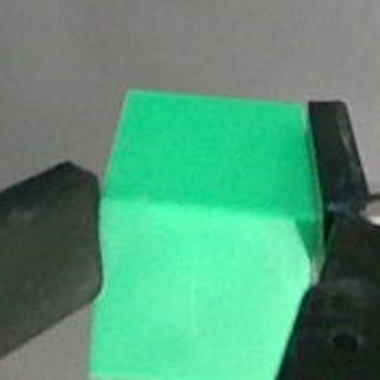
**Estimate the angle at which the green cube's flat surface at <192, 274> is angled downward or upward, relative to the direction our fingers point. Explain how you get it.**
Normal (right, down, forward): [-0.19, 0.51, -0.84]
Fingers: [0.07, -0.44, 0.90]
Result: 5° downward

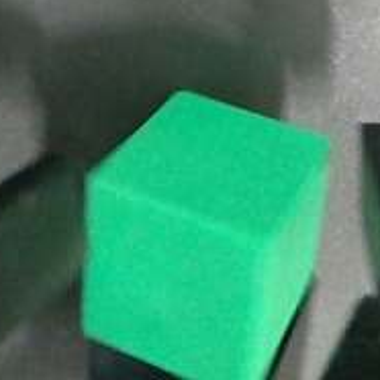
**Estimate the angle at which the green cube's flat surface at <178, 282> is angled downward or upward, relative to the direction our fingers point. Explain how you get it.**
Normal (right, down, forward): [-0.39, 0.44, -0.81]
Fingers: [0.09, -0.43, 0.90]
Result: 2° downward

